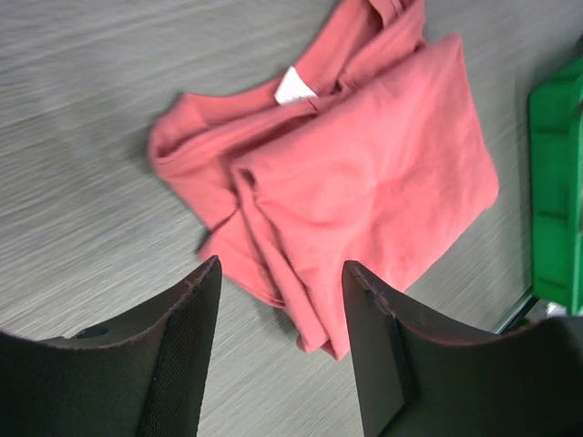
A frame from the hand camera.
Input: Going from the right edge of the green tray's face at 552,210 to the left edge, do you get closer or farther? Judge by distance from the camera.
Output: Farther.
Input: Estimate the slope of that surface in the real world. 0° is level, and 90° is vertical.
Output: 82 degrees.
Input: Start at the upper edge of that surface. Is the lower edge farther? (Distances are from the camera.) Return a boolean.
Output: True
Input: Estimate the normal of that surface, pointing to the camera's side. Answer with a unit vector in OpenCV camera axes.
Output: x=-0.84, y=0.47, z=-0.27
